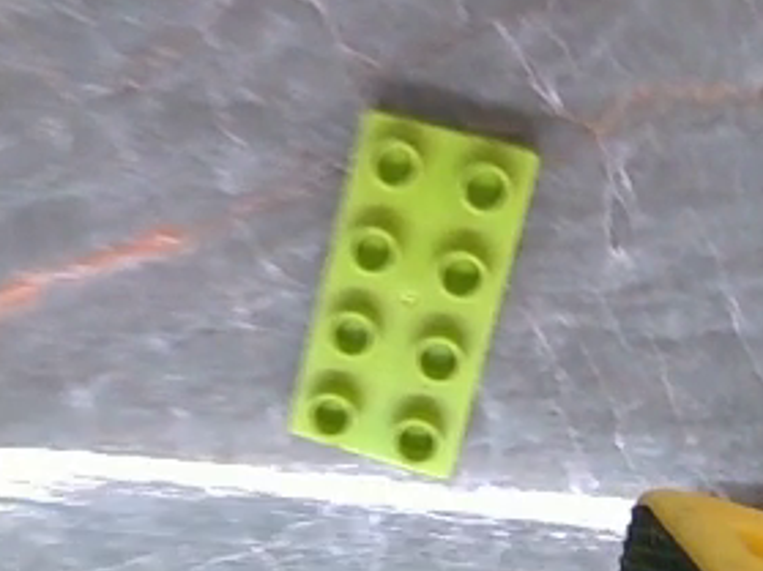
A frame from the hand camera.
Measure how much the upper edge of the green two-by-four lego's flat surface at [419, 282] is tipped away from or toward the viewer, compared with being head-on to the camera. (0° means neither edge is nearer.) 14 degrees toward
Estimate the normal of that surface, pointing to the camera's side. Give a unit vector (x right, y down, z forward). [-0.15, 0.24, -0.96]
